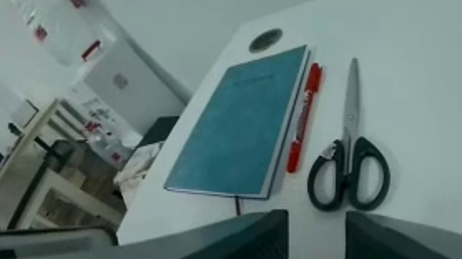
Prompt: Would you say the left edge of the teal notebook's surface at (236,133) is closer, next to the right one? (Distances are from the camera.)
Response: no

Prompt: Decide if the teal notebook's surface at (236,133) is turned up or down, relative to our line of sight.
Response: up

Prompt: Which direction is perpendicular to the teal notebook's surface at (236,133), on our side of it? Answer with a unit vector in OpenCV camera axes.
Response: [-0.60, -0.58, -0.55]

